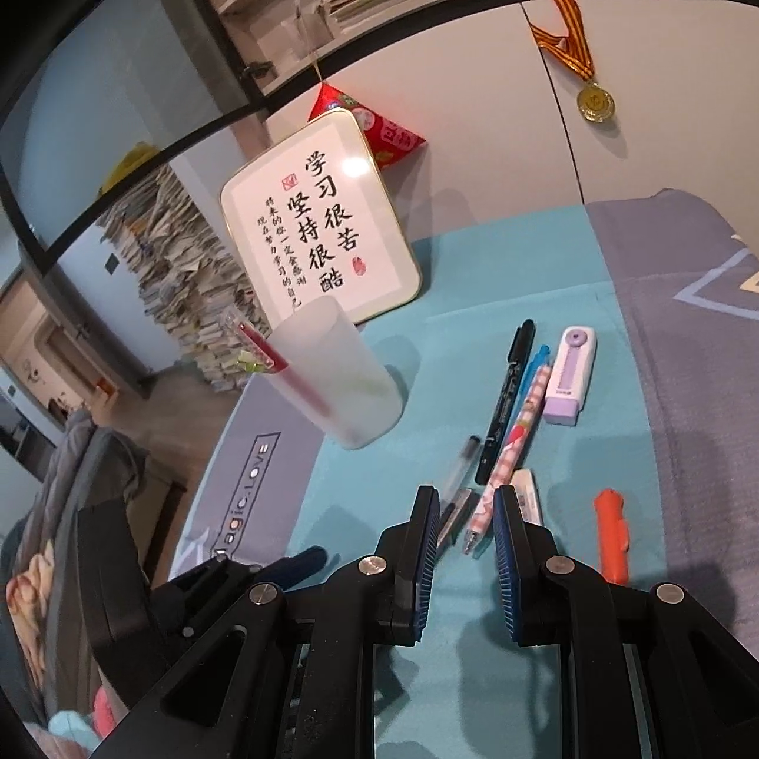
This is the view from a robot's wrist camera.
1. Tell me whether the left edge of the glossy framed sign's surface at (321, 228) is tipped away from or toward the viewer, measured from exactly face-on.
away
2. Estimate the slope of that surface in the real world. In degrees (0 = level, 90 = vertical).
65°
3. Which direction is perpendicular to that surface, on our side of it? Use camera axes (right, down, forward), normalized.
[-0.25, 0.37, -0.89]
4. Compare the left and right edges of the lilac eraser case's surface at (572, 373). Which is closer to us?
right
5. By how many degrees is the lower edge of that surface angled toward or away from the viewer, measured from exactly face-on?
40° toward
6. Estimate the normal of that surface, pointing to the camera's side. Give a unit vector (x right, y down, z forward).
[-0.52, -0.62, -0.59]
